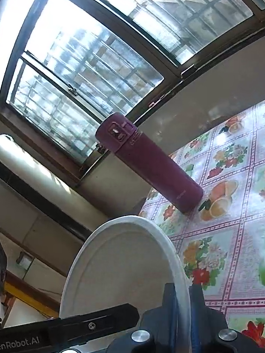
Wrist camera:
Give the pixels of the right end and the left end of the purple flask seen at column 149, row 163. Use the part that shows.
column 195, row 206 and column 103, row 121
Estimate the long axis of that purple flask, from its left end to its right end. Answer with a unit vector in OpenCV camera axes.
x=0.73, y=0.64, z=0.23
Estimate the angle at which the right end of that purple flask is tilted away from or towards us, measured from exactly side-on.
Away by 15°.
